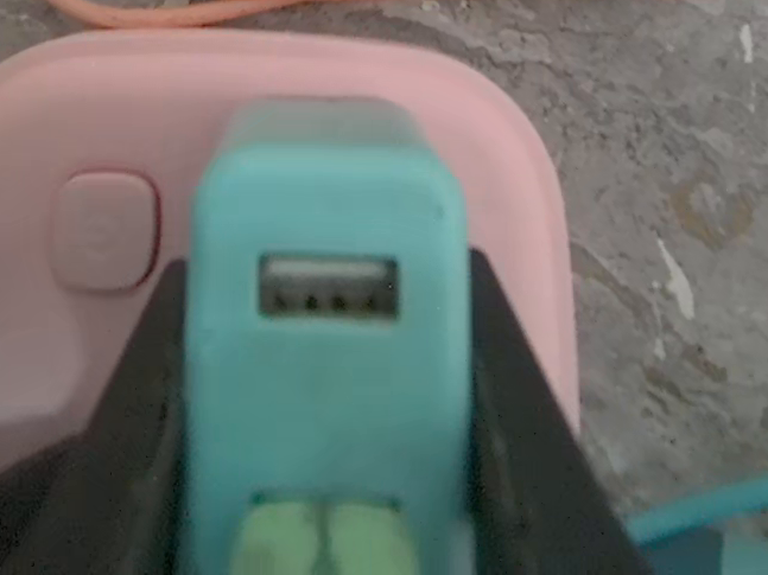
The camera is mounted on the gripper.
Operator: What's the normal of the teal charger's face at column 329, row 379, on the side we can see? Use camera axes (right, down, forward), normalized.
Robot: [0.07, 0.31, -0.95]
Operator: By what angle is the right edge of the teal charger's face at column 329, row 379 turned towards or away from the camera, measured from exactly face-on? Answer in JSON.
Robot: {"direction": "none", "degrees": 0}
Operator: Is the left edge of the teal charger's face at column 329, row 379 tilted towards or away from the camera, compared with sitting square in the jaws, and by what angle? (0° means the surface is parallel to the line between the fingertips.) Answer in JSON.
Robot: {"direction": "away", "degrees": 2}
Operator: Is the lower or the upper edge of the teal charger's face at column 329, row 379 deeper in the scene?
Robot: the lower edge
